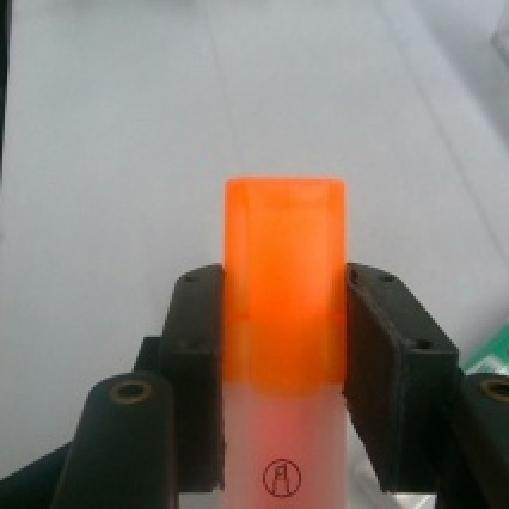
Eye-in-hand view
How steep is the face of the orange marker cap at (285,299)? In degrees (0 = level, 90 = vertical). 26°.
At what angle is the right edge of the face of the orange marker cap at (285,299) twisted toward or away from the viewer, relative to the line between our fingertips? 1° away.
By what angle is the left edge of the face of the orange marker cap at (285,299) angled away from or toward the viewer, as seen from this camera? 6° toward.
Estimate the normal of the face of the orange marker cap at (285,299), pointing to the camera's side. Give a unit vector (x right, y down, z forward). [0.05, -0.08, -1.00]
